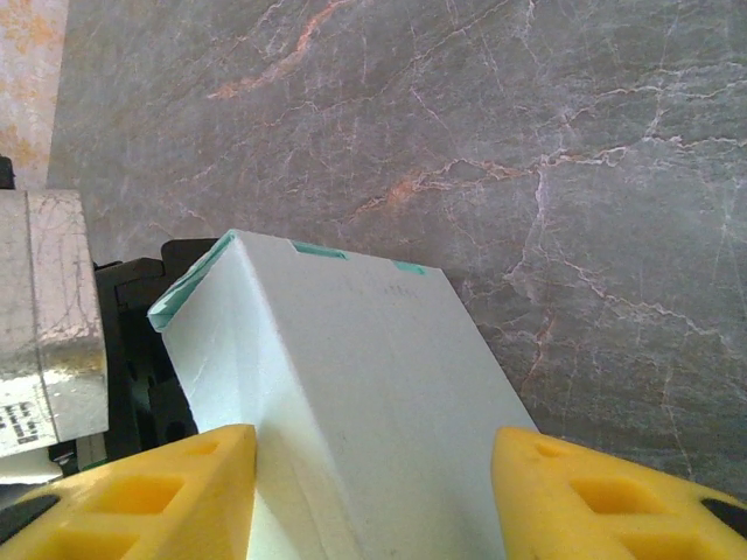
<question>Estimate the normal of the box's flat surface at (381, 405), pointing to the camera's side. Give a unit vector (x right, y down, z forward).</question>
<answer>(0.65, -0.60, -0.46)</answer>
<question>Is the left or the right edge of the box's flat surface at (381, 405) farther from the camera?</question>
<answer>right</answer>
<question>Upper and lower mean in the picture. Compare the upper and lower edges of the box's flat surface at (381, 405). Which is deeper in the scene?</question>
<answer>upper</answer>
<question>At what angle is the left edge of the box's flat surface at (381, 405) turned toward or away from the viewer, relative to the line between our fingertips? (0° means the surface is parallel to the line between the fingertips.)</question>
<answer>toward by 41 degrees</answer>
